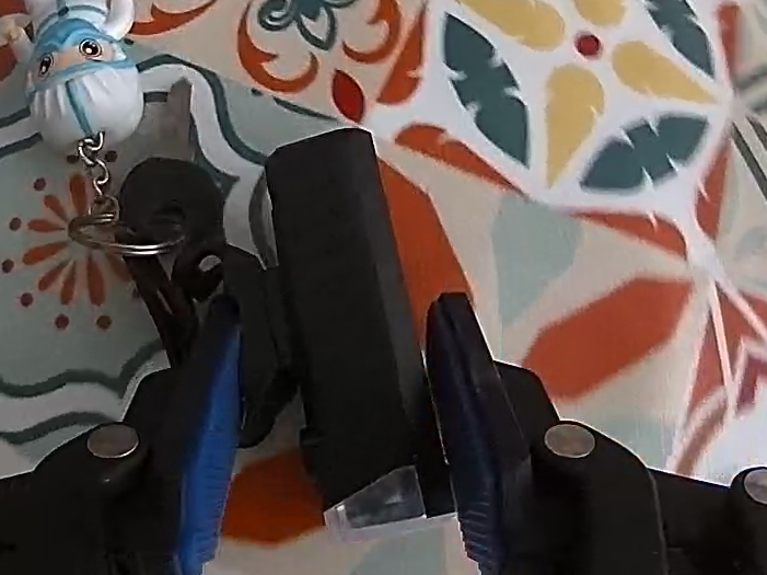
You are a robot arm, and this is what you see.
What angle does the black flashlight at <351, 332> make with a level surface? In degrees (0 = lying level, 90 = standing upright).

2°

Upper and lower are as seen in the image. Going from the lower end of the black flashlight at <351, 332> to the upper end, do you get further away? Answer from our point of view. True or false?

true

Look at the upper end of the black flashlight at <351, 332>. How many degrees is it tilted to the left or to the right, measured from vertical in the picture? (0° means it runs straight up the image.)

to the left by 11°

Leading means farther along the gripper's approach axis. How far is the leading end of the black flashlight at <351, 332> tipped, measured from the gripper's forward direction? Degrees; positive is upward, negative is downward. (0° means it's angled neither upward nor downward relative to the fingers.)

45

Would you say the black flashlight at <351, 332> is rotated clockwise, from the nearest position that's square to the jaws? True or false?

false

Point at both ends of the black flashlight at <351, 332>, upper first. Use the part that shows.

<314, 134> and <389, 527>

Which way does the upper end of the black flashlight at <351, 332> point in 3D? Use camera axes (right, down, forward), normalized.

x=-0.20, y=-0.94, z=0.29

